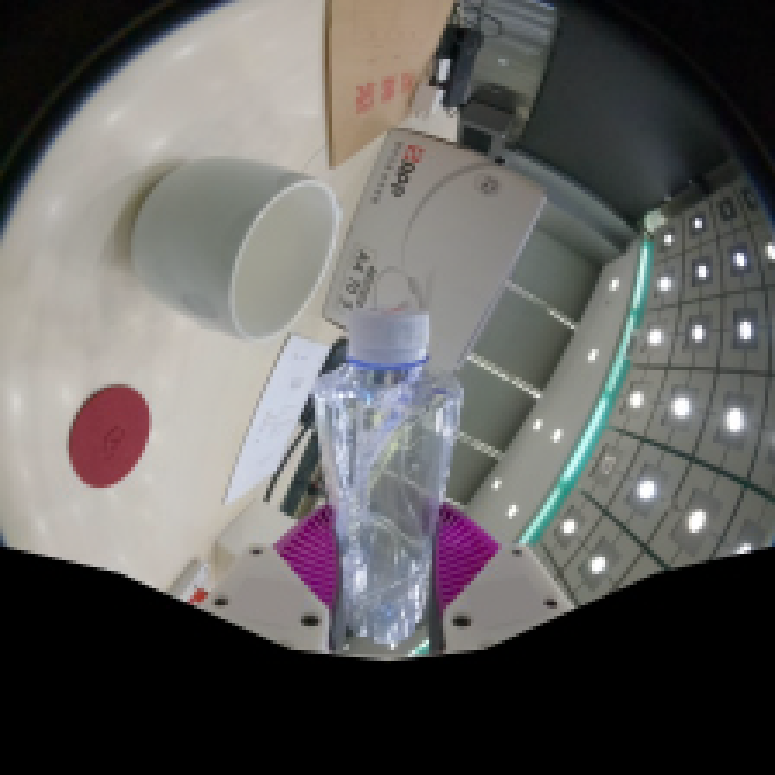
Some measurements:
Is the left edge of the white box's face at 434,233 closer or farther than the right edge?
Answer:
Farther
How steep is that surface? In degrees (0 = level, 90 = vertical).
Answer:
89 degrees
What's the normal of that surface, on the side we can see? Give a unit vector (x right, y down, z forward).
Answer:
x=-0.32, y=0.46, z=-0.83
